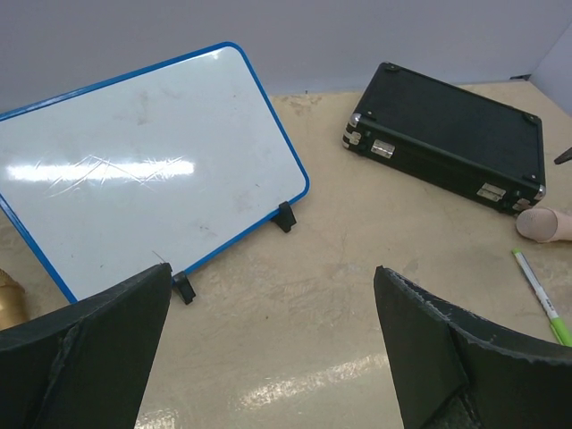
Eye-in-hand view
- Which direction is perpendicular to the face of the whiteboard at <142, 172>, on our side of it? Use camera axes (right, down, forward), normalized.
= [0.48, -0.09, -0.87]
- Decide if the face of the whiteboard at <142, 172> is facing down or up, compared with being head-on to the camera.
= up
